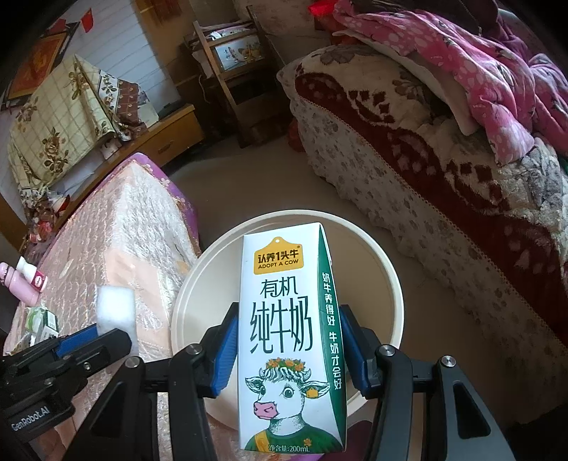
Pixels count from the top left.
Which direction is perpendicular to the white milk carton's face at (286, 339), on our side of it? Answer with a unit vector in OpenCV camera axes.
[-0.21, -0.60, -0.77]
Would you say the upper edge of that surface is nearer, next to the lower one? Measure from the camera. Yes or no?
no
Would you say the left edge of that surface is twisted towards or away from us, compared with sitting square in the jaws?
away
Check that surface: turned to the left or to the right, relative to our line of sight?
left
